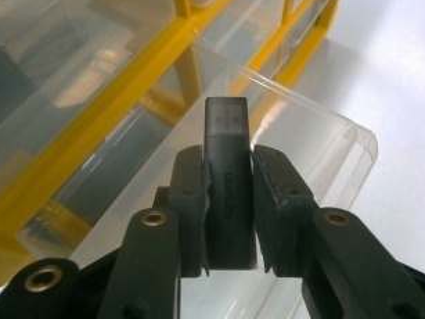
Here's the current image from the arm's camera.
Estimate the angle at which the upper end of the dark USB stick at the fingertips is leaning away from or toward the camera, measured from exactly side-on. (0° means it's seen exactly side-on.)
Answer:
16 deg away from the camera
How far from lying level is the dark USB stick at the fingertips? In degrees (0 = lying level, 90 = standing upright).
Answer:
6 deg
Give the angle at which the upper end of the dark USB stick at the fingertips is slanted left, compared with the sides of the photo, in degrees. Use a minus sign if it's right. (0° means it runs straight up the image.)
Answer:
4
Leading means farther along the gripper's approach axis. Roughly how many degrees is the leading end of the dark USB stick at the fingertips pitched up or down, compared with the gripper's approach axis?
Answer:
53 deg up
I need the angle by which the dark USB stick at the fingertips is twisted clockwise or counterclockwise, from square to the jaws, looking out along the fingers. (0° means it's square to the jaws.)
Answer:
2 deg counterclockwise
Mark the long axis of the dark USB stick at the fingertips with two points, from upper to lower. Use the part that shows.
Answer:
(224, 96) and (235, 268)
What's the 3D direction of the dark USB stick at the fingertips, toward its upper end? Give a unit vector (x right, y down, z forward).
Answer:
x=-0.04, y=-0.95, z=0.32
